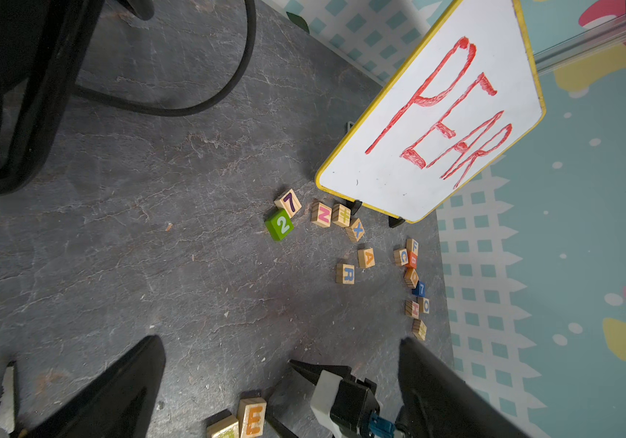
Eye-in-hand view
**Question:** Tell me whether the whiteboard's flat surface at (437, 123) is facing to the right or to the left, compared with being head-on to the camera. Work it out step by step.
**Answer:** Normal (right, down, forward): [0.39, 0.74, -0.55]
Result: right

